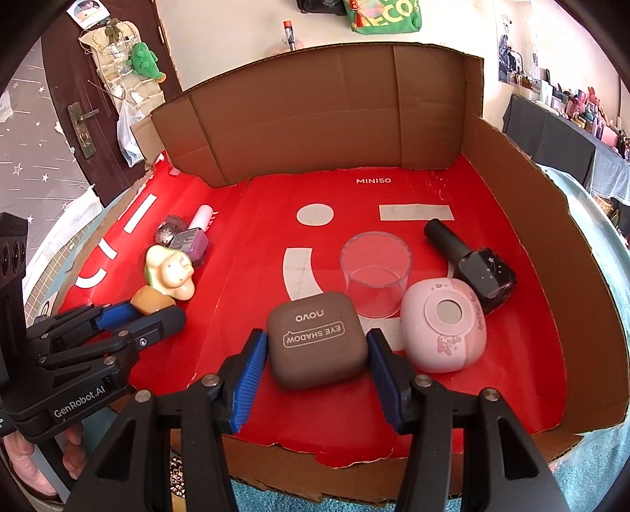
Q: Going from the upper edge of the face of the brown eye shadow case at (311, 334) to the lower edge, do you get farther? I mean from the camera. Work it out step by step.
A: Normal (right, down, forward): [-0.16, -0.75, -0.64]
Result: nope
